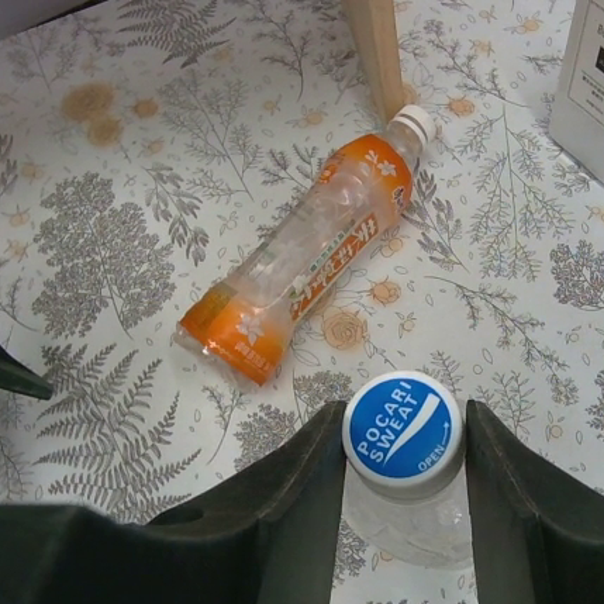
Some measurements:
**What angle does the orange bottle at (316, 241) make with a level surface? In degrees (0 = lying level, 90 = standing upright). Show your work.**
Ends: lower (208, 366); upper (427, 115)
Axis, upper to lower (right, down, forward): (-0.62, 0.75, -0.23)
Up: (-0.24, -0.43, -0.87)
Result: 1°.

